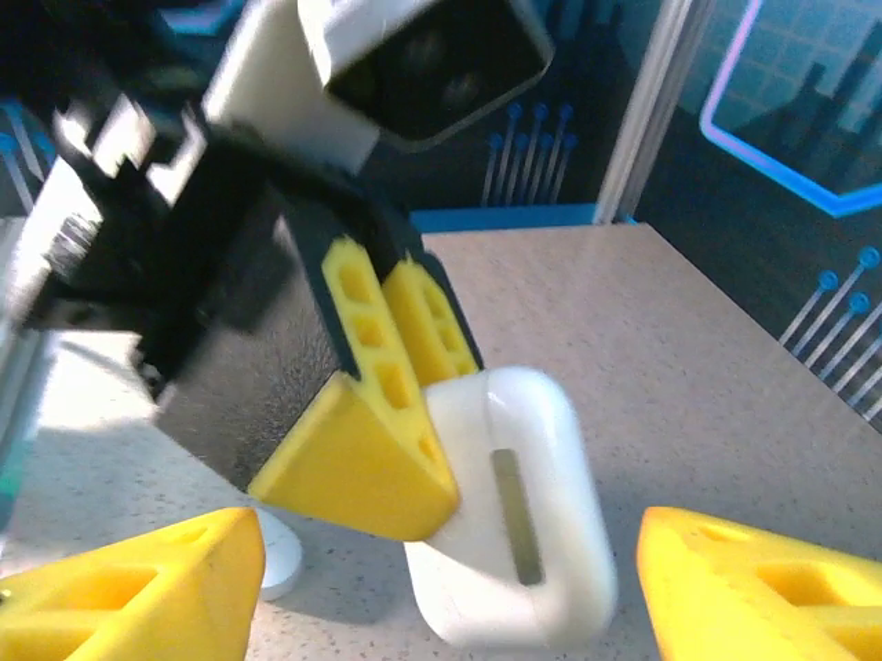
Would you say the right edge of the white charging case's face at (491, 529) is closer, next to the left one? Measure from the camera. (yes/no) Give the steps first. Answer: Normal (right, down, forward): x=-0.38, y=-0.06, z=-0.92
Result: Yes.
